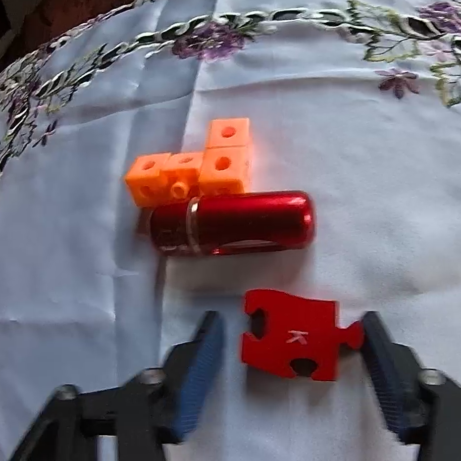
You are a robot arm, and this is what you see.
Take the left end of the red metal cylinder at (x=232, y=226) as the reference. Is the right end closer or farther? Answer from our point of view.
Closer.
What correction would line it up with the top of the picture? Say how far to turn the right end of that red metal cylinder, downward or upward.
Turn it down by 5°.
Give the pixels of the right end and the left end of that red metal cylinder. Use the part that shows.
(x=314, y=219) and (x=150, y=233)
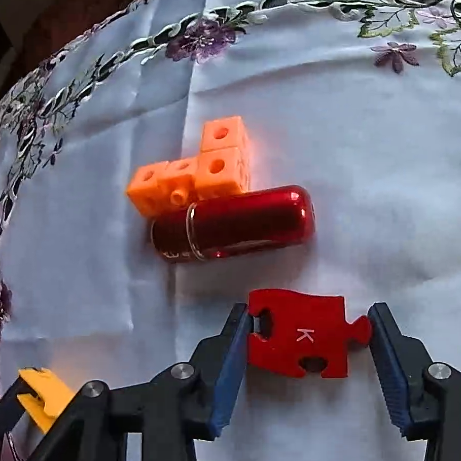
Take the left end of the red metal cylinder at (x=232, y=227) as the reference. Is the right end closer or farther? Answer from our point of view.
Closer.
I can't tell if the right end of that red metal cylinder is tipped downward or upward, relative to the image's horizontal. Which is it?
Up.
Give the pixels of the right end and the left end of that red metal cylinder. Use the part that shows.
(x=313, y=212) and (x=151, y=243)
